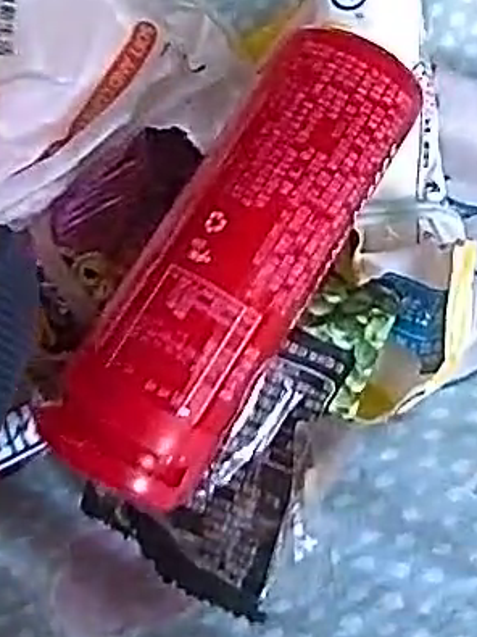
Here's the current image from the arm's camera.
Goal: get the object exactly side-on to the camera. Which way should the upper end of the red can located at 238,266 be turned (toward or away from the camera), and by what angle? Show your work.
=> Ends: upper 372,43; lower 101,486
Axis, lower to upper (right, down, forward): x=0.51, y=-0.86, z=0.06
Result: turn it toward the camera by 7 deg
